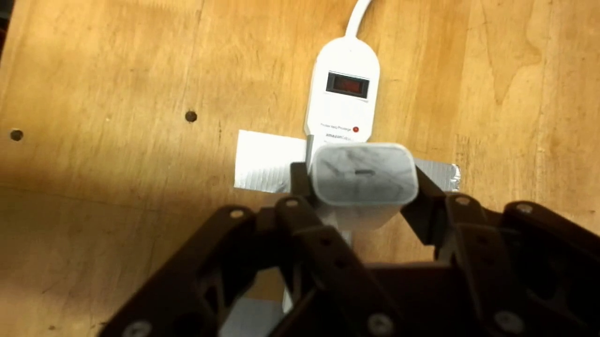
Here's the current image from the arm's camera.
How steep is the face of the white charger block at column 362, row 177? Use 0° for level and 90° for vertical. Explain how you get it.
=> Normal (right, down, forward): x=-0.03, y=-0.25, z=-0.97
Up: x=0.09, y=-0.09, z=-0.99
Result: 12 degrees
